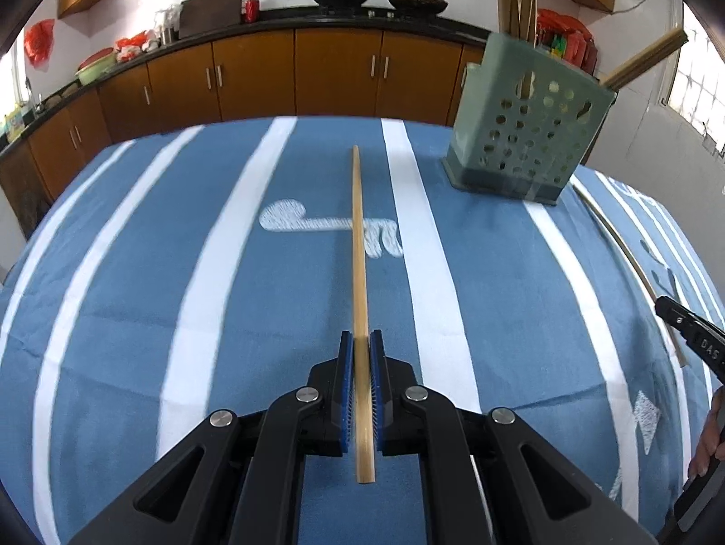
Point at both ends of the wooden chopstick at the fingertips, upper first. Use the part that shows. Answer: (355, 145) and (366, 483)
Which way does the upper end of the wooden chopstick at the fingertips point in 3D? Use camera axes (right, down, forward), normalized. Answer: x=-0.03, y=-0.76, z=0.65
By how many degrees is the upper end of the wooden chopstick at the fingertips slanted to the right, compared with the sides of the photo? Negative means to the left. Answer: -2
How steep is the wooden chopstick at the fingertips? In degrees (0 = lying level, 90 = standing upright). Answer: 3 degrees
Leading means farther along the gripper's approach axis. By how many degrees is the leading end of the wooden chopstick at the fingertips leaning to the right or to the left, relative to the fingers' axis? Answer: 2 degrees to the left
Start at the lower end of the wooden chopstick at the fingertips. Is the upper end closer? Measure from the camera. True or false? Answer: false
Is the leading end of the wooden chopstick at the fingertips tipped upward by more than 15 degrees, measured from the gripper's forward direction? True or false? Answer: true
